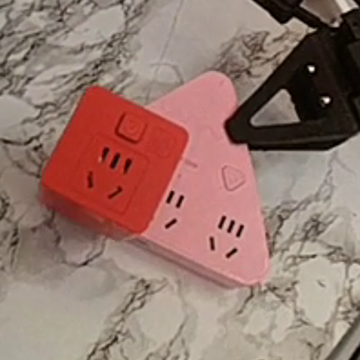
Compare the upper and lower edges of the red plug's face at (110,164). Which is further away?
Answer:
The upper edge.
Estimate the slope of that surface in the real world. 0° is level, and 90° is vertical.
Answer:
25 degrees.
